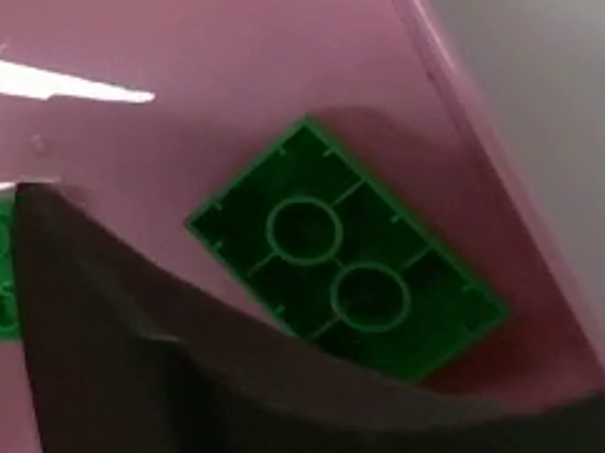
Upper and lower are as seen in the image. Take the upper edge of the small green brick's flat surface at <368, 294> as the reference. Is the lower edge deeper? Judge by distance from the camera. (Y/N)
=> Y
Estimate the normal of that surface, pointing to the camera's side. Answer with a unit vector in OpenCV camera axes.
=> (-0.10, 0.22, -0.97)
